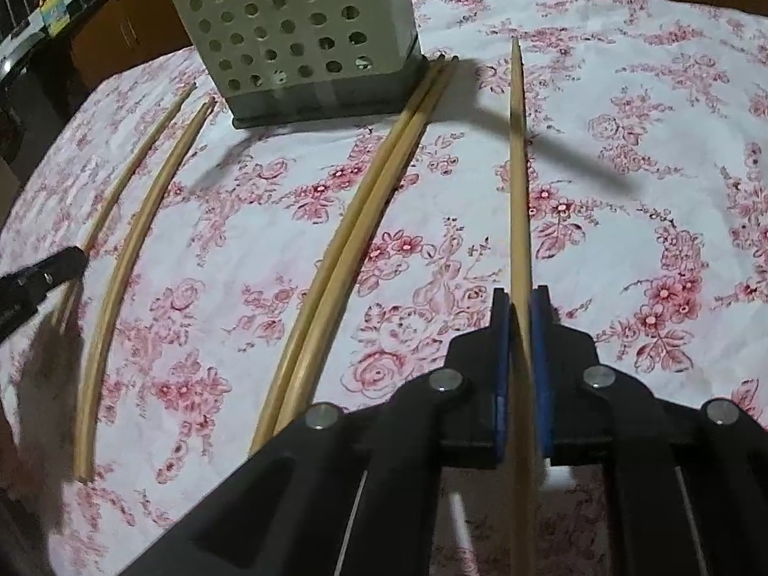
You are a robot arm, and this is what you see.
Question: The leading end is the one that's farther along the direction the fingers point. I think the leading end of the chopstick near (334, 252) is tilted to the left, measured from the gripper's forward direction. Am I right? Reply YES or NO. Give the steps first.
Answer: Ends: upper (442, 58); lower (256, 456)
Axis, lower to upper (right, down, forward): [0.35, -0.87, 0.34]
Fingers: [0.31, -0.45, 0.84]
Result: NO

